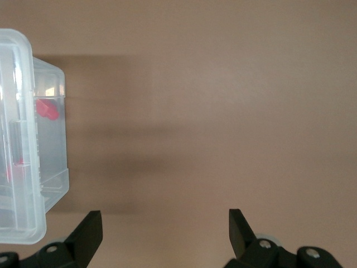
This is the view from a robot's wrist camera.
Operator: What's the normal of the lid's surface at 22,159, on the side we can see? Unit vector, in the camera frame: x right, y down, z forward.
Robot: x=-0.15, y=0.19, z=-0.97
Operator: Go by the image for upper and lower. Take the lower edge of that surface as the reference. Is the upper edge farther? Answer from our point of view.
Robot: no
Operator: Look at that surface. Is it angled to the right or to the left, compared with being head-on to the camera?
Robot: left
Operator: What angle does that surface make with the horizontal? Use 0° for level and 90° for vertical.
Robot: 6 degrees
